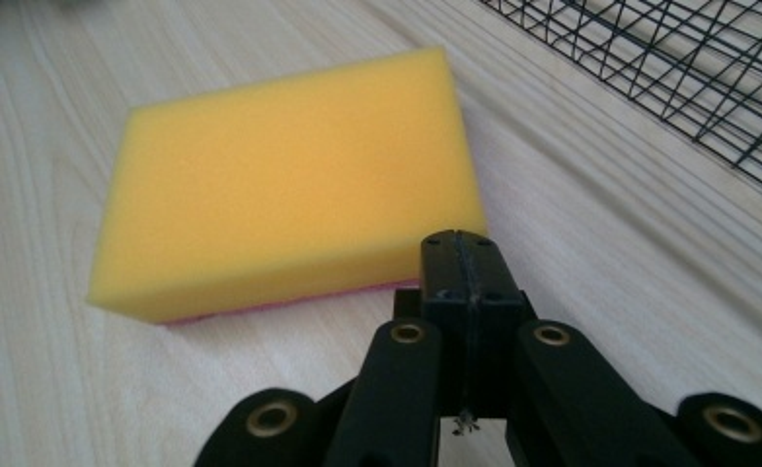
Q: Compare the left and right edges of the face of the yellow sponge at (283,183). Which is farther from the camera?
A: left
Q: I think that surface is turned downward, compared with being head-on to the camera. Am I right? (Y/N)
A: N
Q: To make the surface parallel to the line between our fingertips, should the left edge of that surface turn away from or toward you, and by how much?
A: turn it 7° toward me
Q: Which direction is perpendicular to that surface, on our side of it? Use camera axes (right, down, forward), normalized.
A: (-0.18, -0.41, -0.89)
